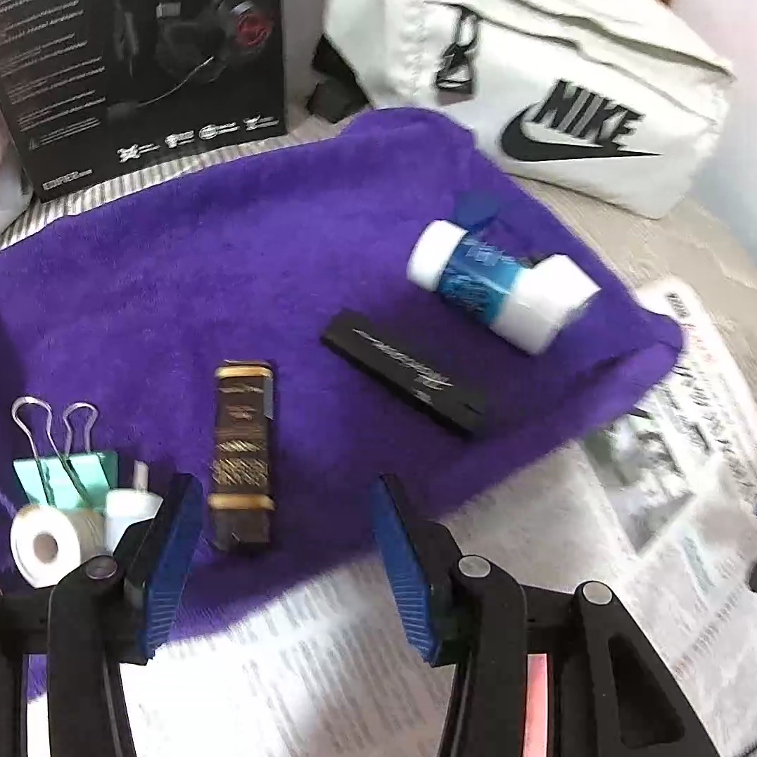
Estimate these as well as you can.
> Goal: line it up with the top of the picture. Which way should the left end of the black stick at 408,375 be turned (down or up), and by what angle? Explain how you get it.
Ends: left 329,323; right 485,429
Result: turn it 34° down
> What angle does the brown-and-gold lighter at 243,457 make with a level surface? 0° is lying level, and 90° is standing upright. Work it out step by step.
Ends: upper 248,360; lower 240,553
Axis, lower to upper (right, down, forward): (-0.11, -0.86, 0.51)
Up: (0.16, -0.48, -0.86)
Result: 2°
